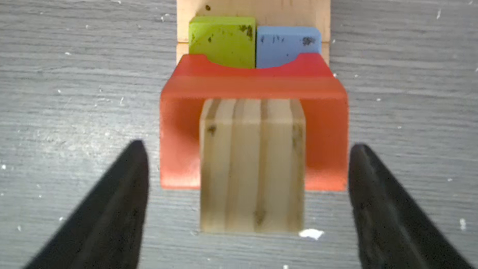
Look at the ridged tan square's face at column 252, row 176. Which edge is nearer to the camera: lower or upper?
upper
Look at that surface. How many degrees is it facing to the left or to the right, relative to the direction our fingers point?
2 degrees left
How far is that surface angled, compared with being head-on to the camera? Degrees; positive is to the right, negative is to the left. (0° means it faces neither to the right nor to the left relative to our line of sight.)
-2
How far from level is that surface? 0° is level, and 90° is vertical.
6 degrees
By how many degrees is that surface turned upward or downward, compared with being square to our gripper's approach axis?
30 degrees up
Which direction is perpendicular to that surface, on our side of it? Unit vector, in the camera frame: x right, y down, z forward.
x=-0.06, y=0.38, z=-0.92
